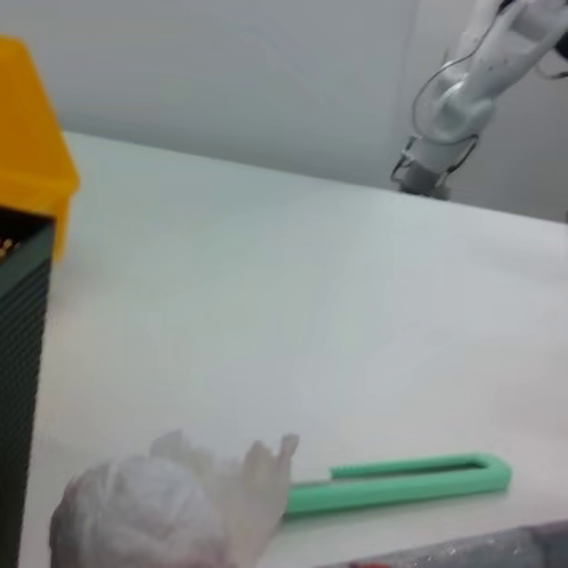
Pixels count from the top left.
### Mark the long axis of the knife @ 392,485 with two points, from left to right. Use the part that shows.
281,500 and 510,468

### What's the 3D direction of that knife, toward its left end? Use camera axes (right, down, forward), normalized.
[-0.80, 0.04, -0.60]

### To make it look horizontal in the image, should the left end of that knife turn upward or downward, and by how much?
turn it 8 degrees up

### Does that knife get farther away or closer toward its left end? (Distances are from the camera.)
closer

